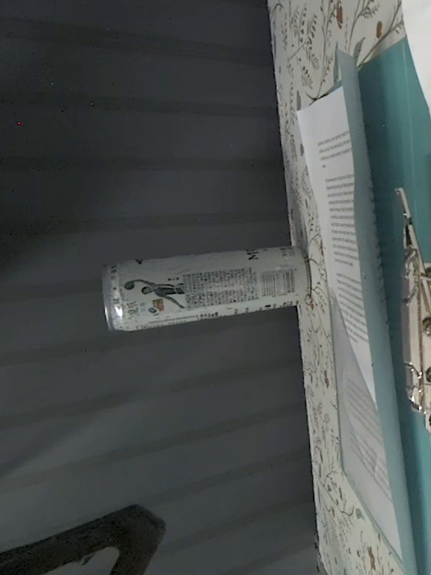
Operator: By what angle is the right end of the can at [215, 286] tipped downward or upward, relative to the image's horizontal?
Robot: up by 8 degrees
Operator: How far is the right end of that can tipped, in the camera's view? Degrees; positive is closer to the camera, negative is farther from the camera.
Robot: -3
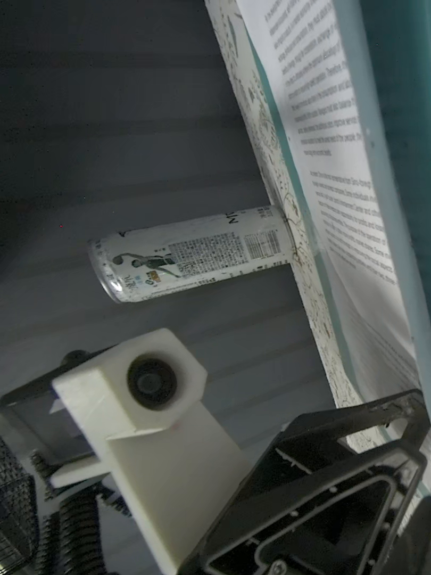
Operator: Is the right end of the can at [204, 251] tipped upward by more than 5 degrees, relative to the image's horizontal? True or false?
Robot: true
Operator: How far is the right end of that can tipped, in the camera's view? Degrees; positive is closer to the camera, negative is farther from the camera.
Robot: 2
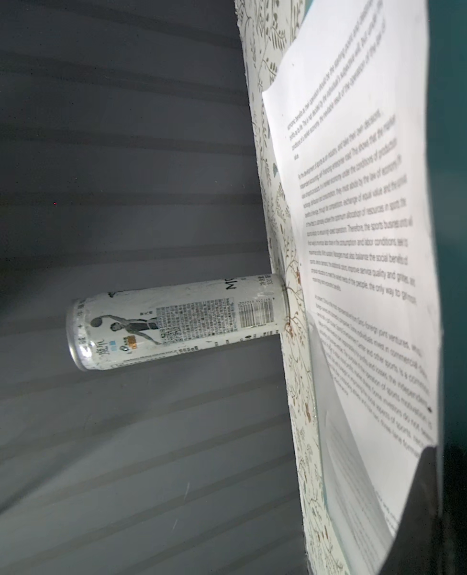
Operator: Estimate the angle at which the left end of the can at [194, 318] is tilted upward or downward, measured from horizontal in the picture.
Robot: down by 10 degrees
